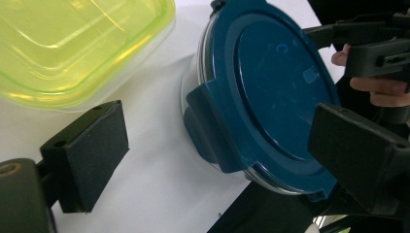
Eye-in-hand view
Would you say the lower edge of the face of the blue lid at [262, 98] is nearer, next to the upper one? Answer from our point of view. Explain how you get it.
Normal (right, down, forward): (0.52, -0.26, -0.81)
Result: yep

